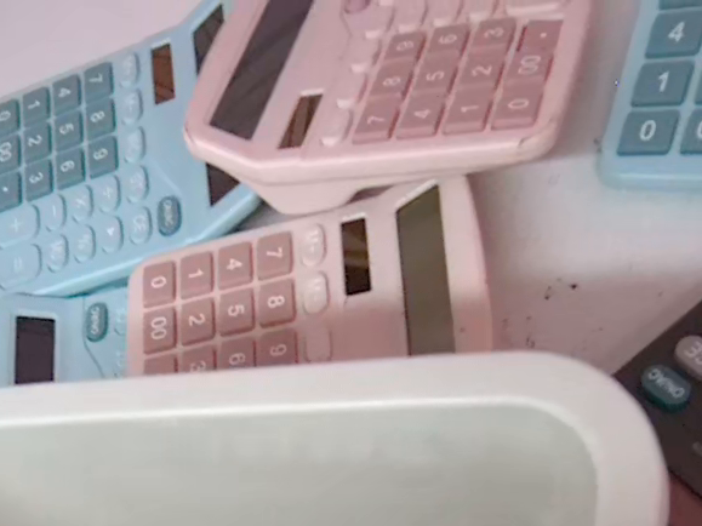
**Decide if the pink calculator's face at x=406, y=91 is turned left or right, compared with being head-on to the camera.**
Left.

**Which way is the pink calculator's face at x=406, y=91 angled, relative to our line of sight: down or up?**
Up.

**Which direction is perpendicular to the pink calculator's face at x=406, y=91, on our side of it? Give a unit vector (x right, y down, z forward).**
(-0.18, -0.77, -0.61)

